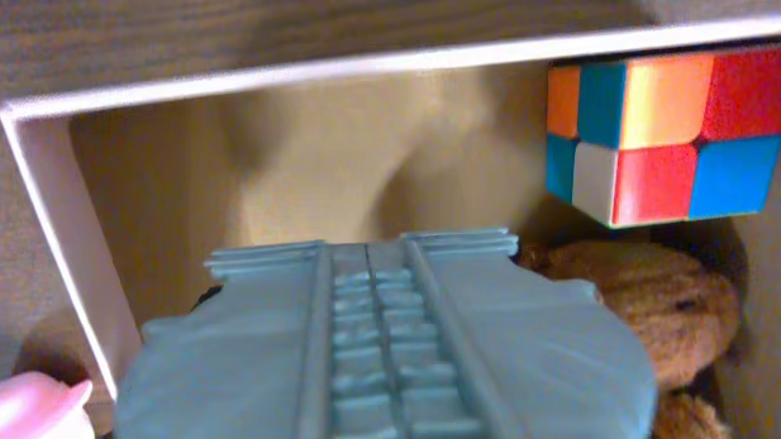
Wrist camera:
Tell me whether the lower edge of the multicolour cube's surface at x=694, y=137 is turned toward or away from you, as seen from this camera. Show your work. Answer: Normal (right, down, forward): (0.05, 0.32, -0.95)
Result: Away from me
